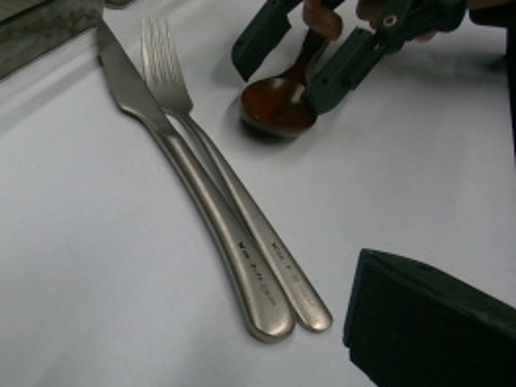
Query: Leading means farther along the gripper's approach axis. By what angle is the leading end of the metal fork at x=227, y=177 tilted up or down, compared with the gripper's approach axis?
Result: 34 deg up
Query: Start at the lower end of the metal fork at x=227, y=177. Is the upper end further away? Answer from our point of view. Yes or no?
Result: yes
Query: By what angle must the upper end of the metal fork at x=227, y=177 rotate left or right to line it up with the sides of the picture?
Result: turn it 33 deg right
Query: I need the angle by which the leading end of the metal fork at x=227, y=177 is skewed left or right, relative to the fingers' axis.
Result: 18 deg left
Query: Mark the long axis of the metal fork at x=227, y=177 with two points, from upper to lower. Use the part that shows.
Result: x=132, y=30 and x=325, y=329
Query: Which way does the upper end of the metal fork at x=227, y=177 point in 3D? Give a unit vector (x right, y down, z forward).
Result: (-0.46, -0.71, 0.54)
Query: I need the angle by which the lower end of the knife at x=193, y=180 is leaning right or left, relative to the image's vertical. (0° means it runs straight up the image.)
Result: 34 deg right
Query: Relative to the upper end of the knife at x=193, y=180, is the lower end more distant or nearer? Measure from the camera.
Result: nearer
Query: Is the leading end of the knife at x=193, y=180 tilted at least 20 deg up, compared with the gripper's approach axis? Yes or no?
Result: yes
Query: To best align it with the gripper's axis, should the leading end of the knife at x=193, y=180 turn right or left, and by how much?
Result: turn it 22 deg right
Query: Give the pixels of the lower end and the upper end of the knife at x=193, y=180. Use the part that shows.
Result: x=295, y=332 and x=91, y=29
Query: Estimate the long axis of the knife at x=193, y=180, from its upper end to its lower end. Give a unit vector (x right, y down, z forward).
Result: (0.52, 0.69, -0.50)
